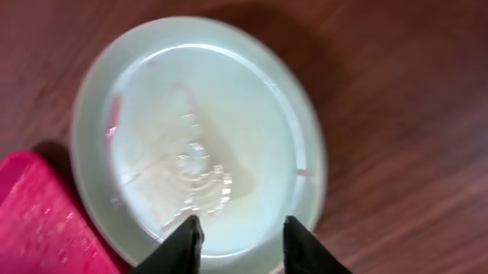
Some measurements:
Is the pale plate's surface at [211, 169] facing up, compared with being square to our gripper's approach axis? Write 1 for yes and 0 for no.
1
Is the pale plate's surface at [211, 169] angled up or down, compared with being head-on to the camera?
down
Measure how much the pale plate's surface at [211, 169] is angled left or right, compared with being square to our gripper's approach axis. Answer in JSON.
{"direction": "left", "degrees": 19}
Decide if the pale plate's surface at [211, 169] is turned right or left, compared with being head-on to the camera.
left
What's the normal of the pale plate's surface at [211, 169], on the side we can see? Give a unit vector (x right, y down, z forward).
x=-0.31, y=0.11, z=-0.94
